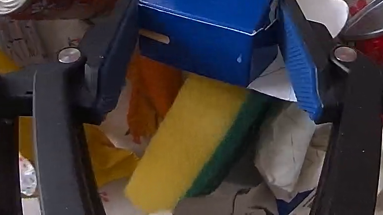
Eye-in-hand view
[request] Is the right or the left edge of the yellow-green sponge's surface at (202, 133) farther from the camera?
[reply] left
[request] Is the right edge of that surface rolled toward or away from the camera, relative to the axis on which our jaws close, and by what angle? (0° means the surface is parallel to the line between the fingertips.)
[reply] 14 degrees toward
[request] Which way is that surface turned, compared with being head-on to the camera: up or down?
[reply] down
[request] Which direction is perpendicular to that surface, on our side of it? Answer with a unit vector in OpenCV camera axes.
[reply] [-0.29, 0.18, -0.94]
